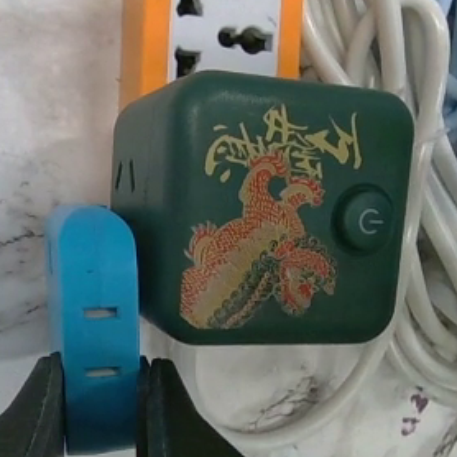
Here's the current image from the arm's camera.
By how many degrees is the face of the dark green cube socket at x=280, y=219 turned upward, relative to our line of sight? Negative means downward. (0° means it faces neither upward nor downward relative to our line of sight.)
-4
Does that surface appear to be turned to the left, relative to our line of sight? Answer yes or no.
no
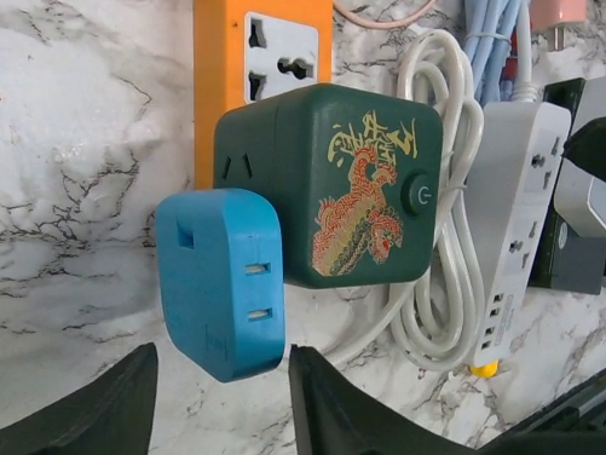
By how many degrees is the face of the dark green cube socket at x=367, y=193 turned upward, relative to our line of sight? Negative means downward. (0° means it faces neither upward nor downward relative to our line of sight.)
0
